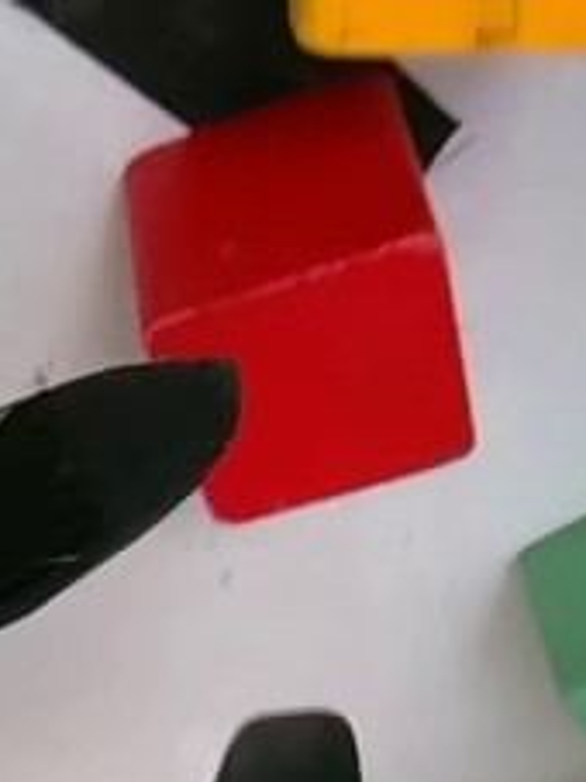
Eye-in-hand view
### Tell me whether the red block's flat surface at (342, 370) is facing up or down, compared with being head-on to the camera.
down

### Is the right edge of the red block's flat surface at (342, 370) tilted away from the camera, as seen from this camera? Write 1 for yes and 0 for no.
1

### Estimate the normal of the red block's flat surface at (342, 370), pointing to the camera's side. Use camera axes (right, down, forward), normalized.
x=0.12, y=0.59, z=-0.80

